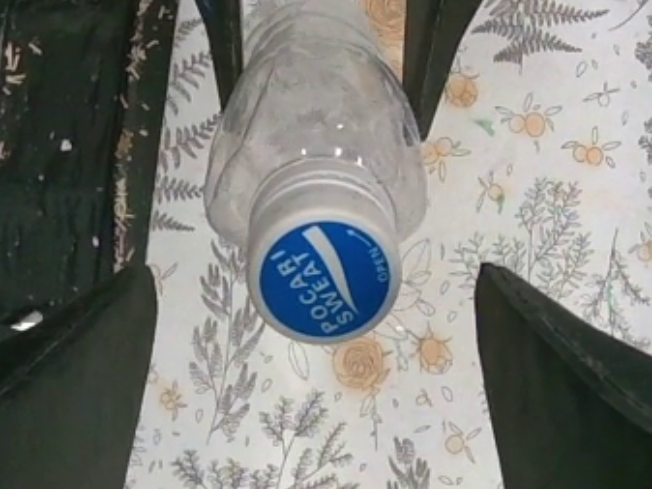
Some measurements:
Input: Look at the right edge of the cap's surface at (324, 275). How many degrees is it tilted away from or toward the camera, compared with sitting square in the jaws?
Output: 2° away
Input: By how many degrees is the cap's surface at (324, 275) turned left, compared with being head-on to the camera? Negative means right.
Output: -2
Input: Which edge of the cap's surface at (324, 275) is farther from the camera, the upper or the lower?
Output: lower
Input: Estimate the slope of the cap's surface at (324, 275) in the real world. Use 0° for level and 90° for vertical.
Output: 25°
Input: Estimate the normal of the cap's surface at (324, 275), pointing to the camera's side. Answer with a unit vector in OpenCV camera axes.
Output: x=0.03, y=0.41, z=-0.91
